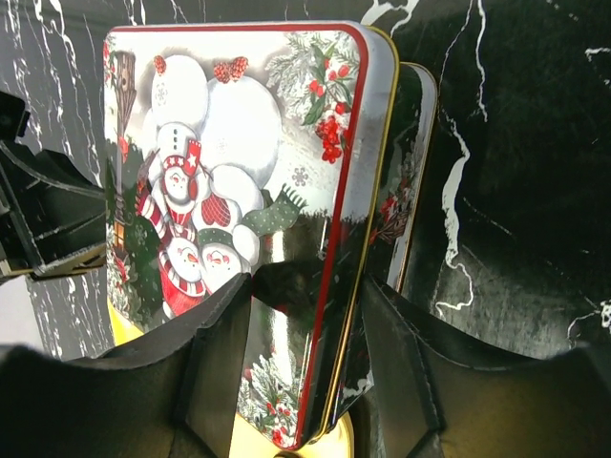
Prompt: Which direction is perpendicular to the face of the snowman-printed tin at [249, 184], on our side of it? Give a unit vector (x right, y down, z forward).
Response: [-0.62, 0.14, -0.77]

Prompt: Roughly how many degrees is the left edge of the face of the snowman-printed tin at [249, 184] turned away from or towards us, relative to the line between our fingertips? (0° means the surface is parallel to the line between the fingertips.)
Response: Away by 37 degrees.

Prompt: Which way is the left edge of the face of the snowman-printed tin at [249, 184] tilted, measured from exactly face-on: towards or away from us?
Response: Away.

